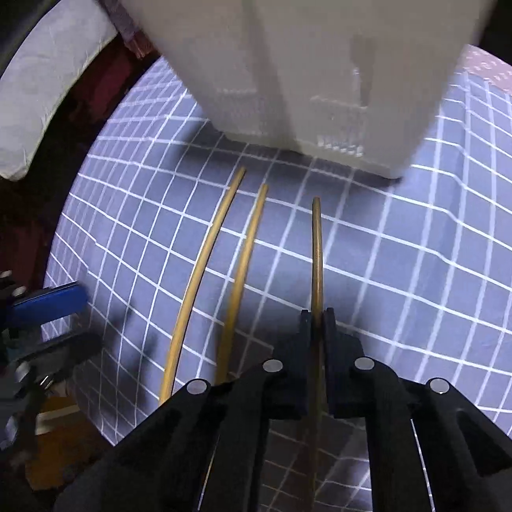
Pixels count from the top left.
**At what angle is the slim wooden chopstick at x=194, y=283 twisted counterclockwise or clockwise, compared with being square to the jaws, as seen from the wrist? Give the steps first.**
Ends: upper x=243, y=167; lower x=164, y=405
Axis, lower to upper (right, down, forward): x=0.36, y=-0.93, z=0.05
Fingers: x=0.22, y=-0.24, z=0.94
Result: clockwise by 21°

